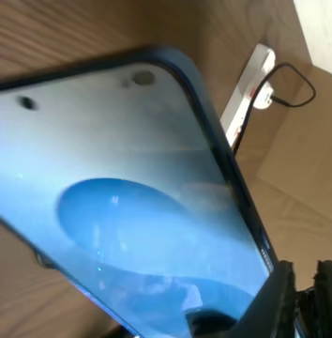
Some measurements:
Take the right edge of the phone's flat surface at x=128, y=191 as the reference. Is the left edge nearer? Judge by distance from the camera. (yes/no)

no

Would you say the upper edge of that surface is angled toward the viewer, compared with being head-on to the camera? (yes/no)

yes

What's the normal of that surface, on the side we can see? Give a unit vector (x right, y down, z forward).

x=-0.33, y=0.61, z=-0.72

